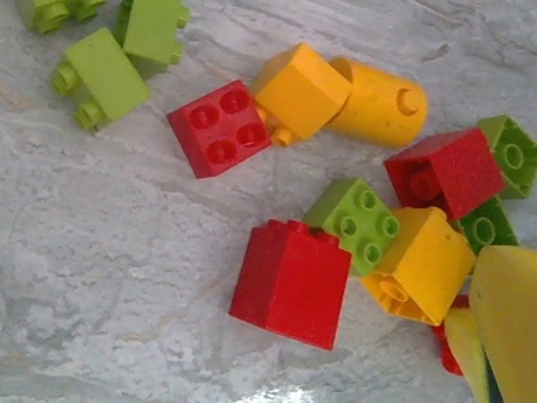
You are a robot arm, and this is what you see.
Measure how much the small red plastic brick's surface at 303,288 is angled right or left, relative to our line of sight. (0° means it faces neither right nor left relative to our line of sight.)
Right by 31°.
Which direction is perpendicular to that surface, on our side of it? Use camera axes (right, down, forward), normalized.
(0.47, -0.03, -0.88)
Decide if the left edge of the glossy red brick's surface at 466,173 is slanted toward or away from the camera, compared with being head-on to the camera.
Toward the camera.
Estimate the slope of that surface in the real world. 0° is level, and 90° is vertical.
2°.
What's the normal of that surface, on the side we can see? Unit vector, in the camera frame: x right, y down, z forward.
(0.46, -0.05, -0.89)
